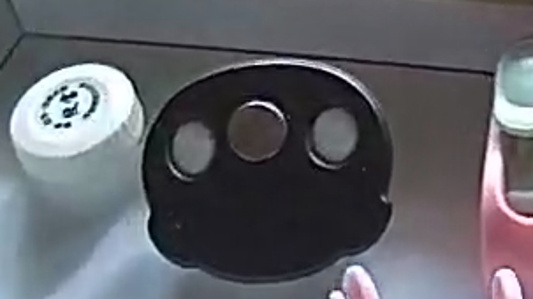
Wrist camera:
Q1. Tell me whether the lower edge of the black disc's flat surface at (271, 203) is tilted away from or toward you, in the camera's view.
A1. Toward

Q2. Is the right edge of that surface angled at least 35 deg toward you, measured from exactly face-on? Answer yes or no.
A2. No

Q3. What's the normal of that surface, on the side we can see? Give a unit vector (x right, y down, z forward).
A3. x=-0.24, y=-0.19, z=-0.95

